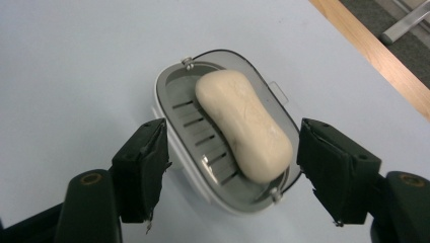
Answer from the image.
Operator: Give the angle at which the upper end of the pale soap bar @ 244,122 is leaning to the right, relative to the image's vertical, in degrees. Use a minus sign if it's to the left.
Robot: -33
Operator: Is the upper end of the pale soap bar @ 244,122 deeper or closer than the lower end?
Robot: Deeper.
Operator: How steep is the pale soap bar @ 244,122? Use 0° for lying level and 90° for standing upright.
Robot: 2 deg.
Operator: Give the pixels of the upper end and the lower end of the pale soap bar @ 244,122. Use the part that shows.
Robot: 210,70 and 279,175
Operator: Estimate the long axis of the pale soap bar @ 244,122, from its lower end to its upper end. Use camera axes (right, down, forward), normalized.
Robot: (-0.52, -0.83, 0.21)
